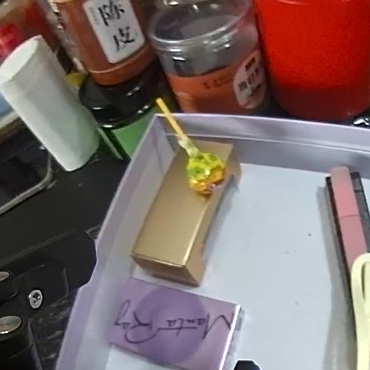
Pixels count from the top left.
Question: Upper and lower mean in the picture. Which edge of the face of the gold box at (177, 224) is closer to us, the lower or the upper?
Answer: Lower

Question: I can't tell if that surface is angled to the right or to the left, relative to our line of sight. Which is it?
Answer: Left

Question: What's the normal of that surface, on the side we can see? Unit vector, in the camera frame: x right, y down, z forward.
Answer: [-0.32, -0.56, -0.77]

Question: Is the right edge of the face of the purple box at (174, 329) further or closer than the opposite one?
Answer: Closer

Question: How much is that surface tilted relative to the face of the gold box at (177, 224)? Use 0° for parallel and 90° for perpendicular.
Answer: 3°

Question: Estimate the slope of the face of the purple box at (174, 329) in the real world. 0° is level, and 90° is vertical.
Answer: 2°

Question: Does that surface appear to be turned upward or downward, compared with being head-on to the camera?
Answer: Up

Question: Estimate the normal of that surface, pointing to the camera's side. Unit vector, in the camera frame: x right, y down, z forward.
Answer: [-0.32, -0.52, -0.79]

